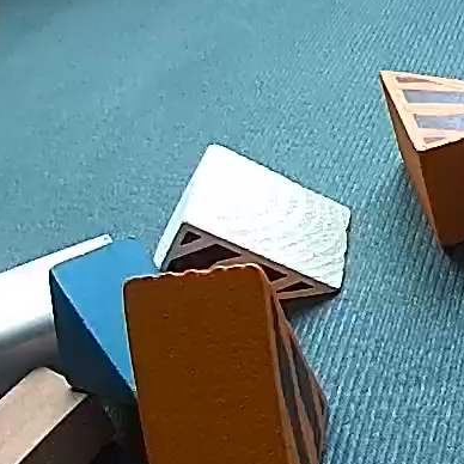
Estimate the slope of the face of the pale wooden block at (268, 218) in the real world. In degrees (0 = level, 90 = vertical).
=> 44 degrees.
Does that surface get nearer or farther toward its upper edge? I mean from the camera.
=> Farther.
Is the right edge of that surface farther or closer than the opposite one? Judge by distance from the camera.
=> Farther.
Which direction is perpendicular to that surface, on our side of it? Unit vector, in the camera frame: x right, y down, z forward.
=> [0.37, -0.60, -0.71]
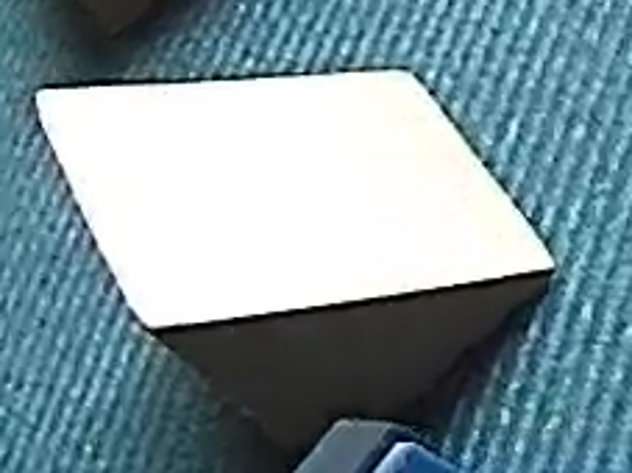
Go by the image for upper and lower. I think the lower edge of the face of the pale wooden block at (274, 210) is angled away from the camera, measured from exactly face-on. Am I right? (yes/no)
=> No.
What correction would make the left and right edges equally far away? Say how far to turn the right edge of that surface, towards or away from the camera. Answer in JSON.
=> {"turn": "none", "degrees": 0}
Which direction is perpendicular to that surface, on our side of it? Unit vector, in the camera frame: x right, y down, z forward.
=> [0.01, -0.76, -0.65]
